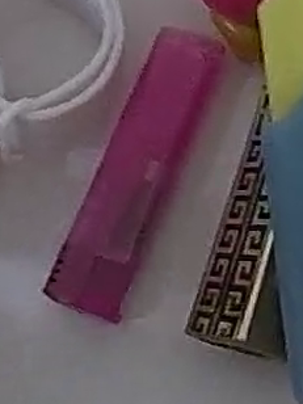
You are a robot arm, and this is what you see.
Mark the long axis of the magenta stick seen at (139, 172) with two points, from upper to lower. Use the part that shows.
(201, 32) and (76, 311)
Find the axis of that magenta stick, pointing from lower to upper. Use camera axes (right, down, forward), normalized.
(0.39, -0.89, 0.24)
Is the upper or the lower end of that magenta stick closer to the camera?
lower
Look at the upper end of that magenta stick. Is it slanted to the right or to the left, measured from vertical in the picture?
right
